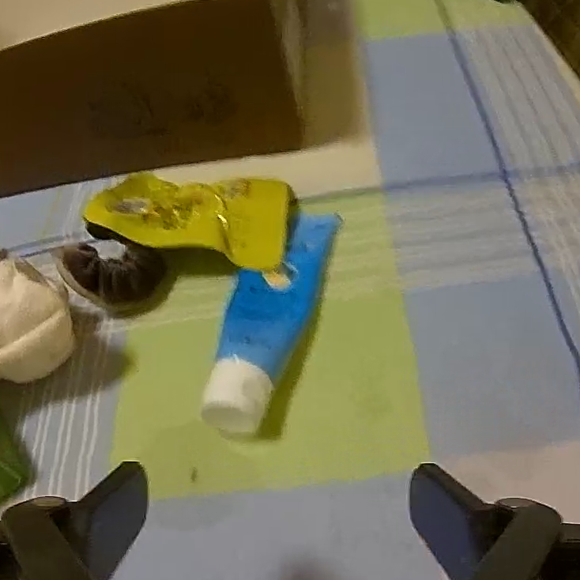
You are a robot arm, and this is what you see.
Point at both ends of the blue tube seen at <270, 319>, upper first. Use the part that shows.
<324, 209> and <217, 428>
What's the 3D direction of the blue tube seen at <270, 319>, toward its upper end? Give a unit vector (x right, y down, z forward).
x=0.31, y=-0.64, z=0.71
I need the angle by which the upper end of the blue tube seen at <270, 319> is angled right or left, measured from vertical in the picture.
Right by 26 deg.
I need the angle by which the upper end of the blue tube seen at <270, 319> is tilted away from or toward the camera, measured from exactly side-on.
Away by 44 deg.
